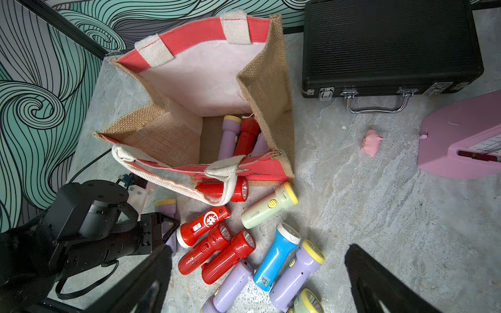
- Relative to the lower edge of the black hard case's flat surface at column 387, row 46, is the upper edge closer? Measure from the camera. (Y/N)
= N
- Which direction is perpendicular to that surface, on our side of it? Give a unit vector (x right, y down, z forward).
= x=-0.23, y=-0.23, z=-0.94
